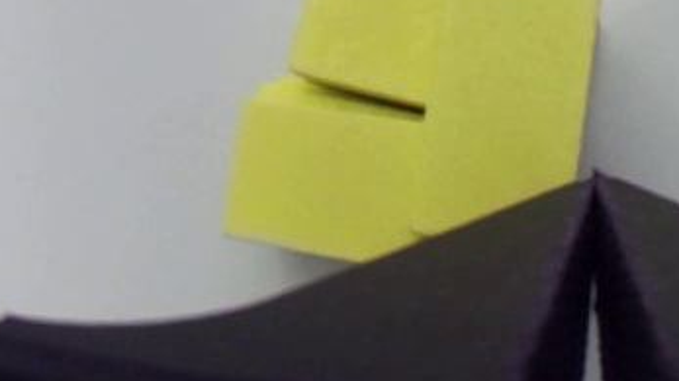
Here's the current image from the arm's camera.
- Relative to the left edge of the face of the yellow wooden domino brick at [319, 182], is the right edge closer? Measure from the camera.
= Yes
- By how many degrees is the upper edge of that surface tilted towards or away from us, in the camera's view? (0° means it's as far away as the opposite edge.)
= Away by 6 degrees
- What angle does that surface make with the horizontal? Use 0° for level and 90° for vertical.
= 3 degrees
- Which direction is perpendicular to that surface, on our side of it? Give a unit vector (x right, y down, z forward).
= (-0.29, -0.09, -0.95)
